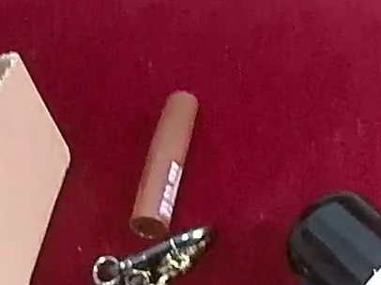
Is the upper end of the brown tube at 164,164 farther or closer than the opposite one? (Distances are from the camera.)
Farther.
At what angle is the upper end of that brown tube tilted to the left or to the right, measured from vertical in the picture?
To the right by 16°.
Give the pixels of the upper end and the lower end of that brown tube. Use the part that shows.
187,91 and 144,238
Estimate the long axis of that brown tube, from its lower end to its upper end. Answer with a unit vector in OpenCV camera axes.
[0.18, -0.73, 0.65]
